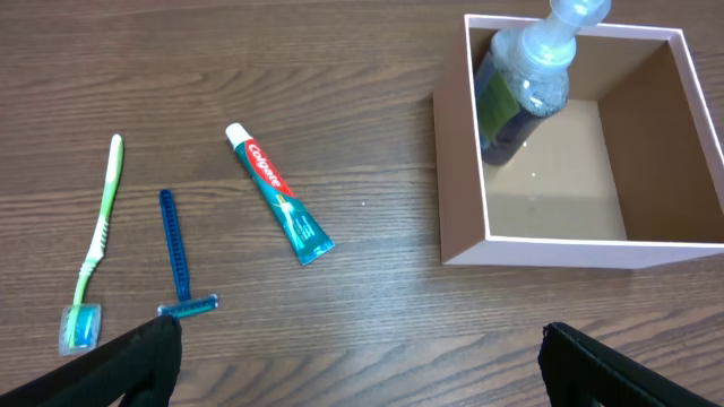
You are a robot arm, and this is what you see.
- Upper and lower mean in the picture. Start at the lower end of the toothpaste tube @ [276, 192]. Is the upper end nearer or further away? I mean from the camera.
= further away
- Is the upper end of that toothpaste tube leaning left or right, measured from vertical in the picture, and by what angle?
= left by 34°
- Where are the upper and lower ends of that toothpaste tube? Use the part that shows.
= [231, 124] and [319, 256]
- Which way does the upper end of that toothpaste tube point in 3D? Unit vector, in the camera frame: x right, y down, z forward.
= [-0.57, -0.80, 0.16]
